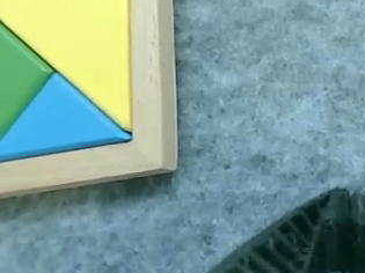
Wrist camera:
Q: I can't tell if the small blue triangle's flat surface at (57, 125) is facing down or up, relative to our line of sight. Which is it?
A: up
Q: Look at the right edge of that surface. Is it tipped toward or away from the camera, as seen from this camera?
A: toward the camera
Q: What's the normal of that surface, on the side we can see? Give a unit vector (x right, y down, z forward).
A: x=-0.48, y=-0.15, z=-0.87
